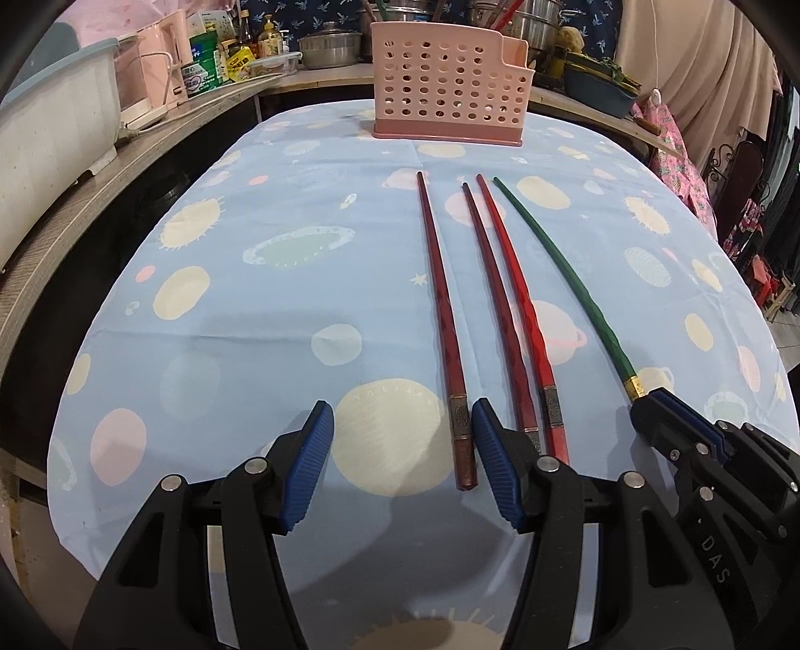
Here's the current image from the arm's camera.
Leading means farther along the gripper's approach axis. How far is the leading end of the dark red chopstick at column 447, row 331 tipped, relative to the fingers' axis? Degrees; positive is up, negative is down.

39

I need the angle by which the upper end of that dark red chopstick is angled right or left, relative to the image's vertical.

Left by 9°.

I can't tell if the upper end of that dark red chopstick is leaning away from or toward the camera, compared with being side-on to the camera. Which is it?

Away.

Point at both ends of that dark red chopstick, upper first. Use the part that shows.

column 419, row 172 and column 467, row 490

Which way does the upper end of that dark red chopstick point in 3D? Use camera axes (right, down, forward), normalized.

[-0.04, -0.81, 0.58]

